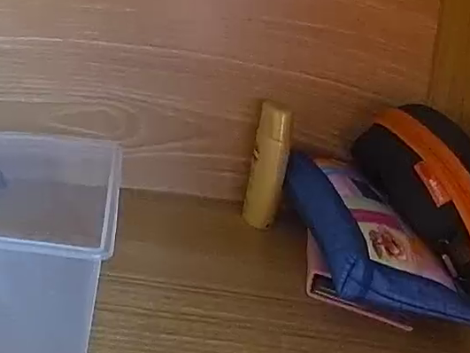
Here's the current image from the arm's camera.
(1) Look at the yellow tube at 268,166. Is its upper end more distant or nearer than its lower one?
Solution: nearer
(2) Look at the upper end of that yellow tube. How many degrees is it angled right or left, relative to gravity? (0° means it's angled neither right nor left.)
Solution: 1 degree left
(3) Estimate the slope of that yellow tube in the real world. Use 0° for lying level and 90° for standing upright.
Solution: 88 degrees
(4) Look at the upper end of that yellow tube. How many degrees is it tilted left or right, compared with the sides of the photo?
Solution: 10 degrees right
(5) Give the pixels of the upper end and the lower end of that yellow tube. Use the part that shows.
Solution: 278,103 and 256,229
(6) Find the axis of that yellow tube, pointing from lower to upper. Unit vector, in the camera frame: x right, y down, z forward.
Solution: x=0.17, y=-0.93, z=-0.32
